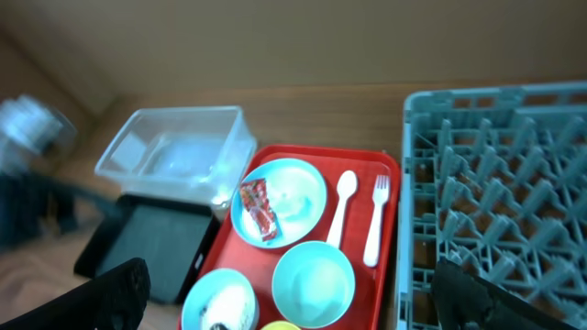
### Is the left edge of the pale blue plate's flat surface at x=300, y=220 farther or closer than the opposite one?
Farther

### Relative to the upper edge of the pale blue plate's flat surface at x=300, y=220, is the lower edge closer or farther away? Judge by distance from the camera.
Closer

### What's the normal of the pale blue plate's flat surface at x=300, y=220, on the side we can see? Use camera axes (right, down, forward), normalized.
[-0.30, -0.57, -0.77]

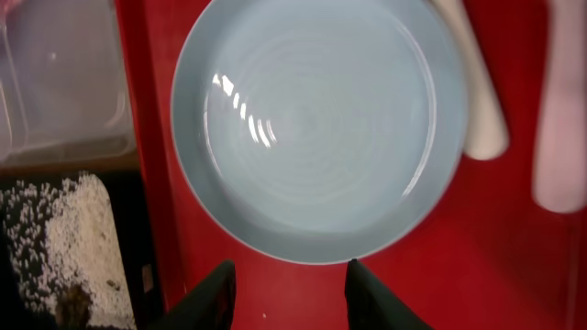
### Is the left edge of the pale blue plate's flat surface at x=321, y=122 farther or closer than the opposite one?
Farther

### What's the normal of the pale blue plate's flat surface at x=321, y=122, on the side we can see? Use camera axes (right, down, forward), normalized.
[-0.36, 0.20, -0.91]

